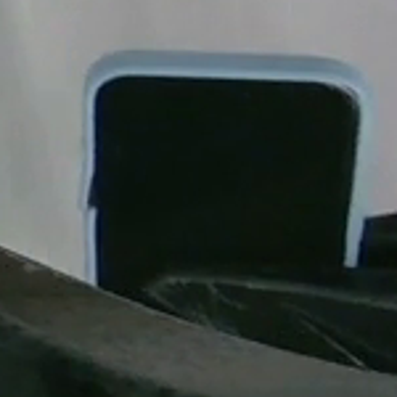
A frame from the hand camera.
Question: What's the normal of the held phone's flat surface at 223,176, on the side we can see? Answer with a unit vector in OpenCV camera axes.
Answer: x=-0.03, y=0.62, z=-0.79

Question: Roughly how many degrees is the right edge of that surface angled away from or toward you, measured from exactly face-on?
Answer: 1° toward.

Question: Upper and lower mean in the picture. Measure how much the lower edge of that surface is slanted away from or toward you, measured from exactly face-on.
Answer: 37° away.

